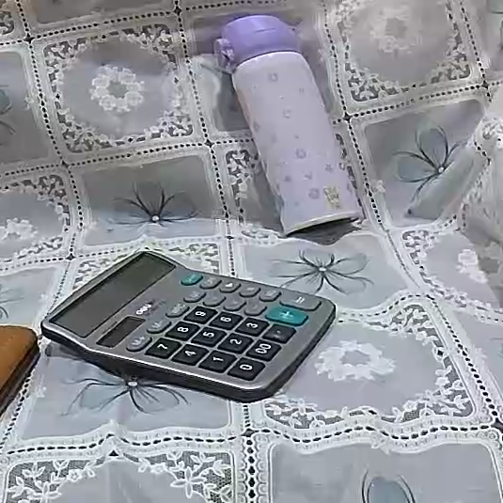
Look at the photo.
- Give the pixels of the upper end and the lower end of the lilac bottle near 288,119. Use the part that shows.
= 247,15 and 325,226
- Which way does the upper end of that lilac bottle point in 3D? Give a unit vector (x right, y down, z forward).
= (-0.28, -0.95, 0.11)
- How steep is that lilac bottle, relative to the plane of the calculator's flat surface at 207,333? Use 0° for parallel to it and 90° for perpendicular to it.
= 55°.
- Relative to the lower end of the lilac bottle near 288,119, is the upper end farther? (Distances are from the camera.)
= Yes.
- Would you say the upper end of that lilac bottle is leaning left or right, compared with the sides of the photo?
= Left.
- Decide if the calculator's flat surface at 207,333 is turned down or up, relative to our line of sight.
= Up.
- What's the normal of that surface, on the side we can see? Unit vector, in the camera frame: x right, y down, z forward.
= (0.00, -0.91, -0.42)
